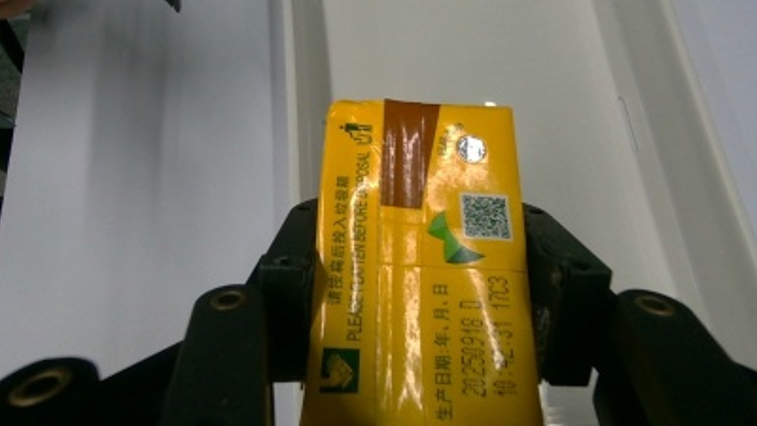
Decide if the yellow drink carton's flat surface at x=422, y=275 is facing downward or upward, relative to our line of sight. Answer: up
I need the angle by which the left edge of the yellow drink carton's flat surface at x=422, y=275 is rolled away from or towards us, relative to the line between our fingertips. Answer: towards by 1 deg
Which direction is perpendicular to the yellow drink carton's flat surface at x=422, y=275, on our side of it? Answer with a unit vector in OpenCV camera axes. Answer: (0.03, -0.29, -0.96)
